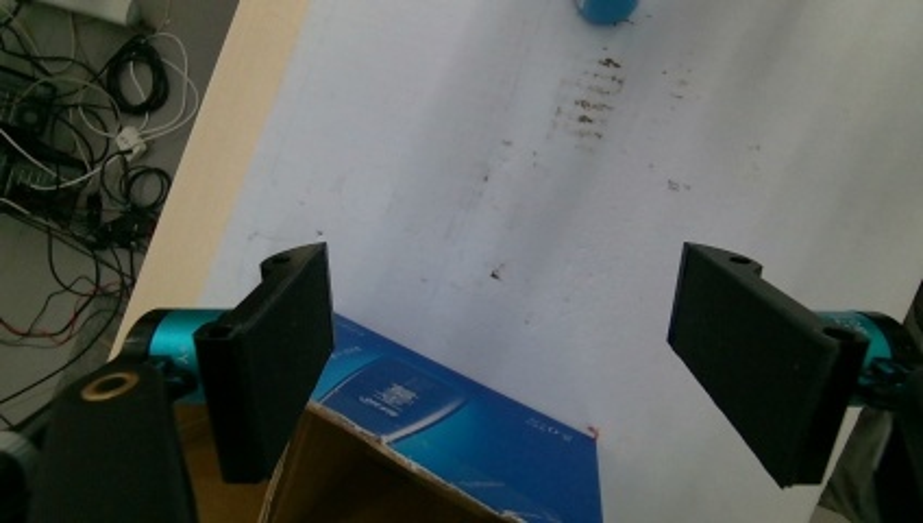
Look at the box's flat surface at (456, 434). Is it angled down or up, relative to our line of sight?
Up.

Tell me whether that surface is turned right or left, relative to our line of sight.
Right.

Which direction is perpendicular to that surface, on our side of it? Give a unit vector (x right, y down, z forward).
[0.38, -0.92, -0.05]

